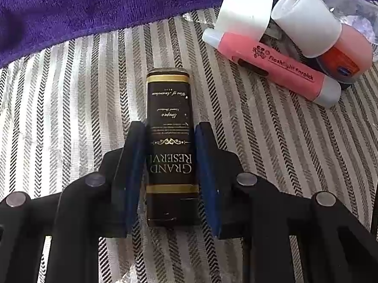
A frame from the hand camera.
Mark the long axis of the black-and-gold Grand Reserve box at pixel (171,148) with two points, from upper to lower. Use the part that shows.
(169,68) and (172,227)
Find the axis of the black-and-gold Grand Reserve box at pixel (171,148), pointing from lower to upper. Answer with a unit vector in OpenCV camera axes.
(-0.04, -0.97, 0.22)
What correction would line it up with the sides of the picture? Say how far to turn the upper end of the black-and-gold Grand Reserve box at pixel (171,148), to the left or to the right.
turn it 1 deg to the right
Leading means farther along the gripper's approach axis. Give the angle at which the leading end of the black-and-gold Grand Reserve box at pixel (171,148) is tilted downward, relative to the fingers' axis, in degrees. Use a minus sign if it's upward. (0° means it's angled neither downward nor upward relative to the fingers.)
-44
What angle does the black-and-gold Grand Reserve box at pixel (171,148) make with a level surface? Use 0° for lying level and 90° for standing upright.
2 deg
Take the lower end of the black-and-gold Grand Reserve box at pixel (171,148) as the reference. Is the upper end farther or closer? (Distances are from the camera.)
farther
